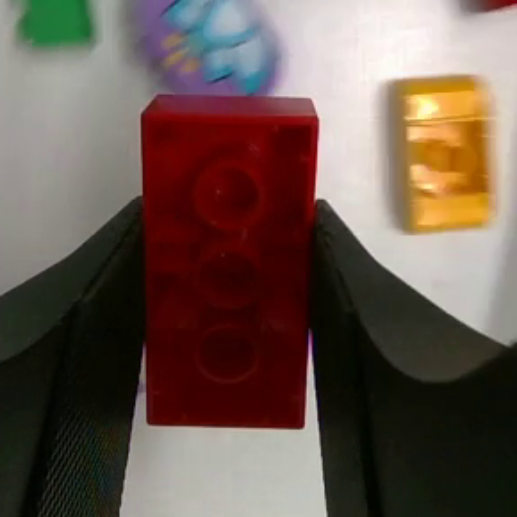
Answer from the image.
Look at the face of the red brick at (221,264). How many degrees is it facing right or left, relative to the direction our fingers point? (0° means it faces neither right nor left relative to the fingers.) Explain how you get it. Normal (right, down, forward): [0.00, 0.34, -0.94]
Fingers: [0.01, -0.87, 0.49]
Result: 0 deg.
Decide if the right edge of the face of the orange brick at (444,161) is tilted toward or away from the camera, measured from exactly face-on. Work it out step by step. Normal (right, down, forward): [0.07, 0.22, -0.97]
Result: Away from the camera.
